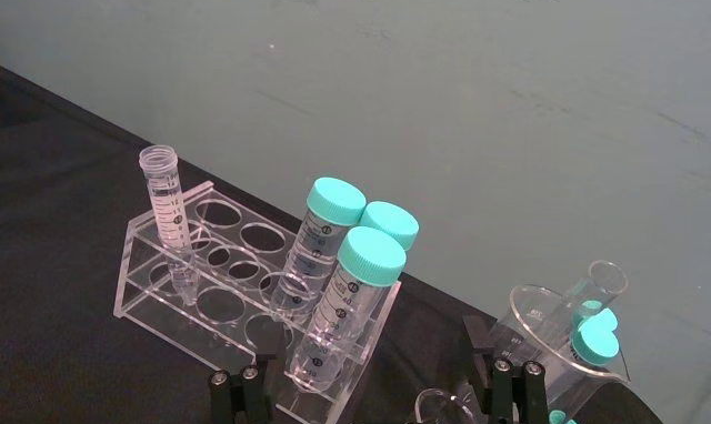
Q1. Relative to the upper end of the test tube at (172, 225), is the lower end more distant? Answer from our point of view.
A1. yes

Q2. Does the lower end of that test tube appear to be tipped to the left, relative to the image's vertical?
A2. no

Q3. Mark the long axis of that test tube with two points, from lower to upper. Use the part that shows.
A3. (192, 304) and (153, 145)

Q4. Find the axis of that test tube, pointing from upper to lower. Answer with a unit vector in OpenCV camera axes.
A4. x=-0.04, y=0.79, z=0.61

